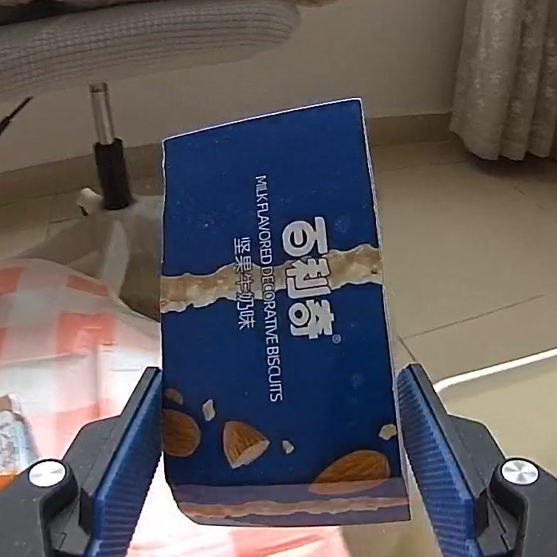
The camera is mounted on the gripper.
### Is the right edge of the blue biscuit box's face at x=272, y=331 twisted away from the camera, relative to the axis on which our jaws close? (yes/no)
No.

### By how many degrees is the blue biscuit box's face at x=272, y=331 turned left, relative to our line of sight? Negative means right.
17

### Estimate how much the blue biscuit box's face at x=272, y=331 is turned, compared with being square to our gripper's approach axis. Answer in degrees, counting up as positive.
30

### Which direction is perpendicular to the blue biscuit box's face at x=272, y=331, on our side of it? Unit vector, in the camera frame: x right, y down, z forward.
[-0.27, -0.21, -0.94]

